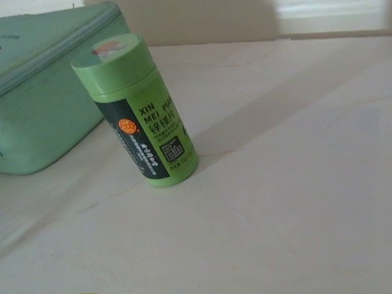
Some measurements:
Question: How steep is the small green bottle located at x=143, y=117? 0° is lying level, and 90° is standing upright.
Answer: 88°

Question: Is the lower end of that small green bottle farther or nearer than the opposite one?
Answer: farther

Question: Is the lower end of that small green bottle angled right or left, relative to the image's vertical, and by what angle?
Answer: 30° right

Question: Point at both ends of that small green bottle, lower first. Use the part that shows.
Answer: x=180, y=181 and x=99, y=42

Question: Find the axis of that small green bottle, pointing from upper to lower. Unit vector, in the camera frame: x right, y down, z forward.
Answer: [0.36, 0.77, 0.53]

